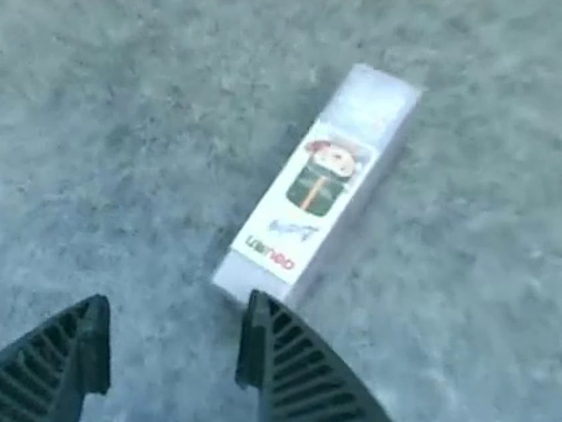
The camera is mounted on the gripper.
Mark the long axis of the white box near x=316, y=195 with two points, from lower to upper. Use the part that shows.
x=243, y=305 and x=396, y=77

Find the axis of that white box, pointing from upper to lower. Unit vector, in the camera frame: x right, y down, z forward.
[-0.54, 0.81, -0.25]

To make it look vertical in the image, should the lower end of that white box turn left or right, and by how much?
Turn it right by 34°.

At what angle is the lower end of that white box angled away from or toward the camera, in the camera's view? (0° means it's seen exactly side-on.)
Toward by 18°.

